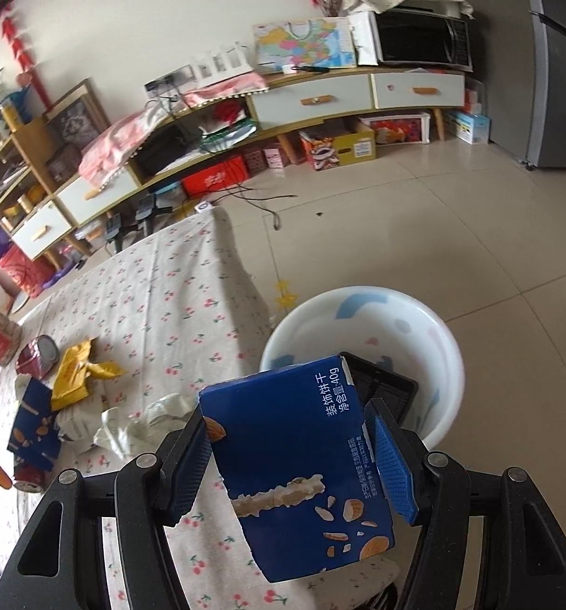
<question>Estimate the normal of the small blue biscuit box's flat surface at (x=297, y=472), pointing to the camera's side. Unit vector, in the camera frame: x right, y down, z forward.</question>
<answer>x=-0.02, y=-0.33, z=-0.95</answer>
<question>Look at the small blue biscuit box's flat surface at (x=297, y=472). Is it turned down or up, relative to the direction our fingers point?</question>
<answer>up</answer>
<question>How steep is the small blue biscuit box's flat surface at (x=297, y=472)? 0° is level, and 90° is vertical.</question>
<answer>23 degrees</answer>
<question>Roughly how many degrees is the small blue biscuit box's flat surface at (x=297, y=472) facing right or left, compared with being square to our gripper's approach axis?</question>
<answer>1 degree right</answer>
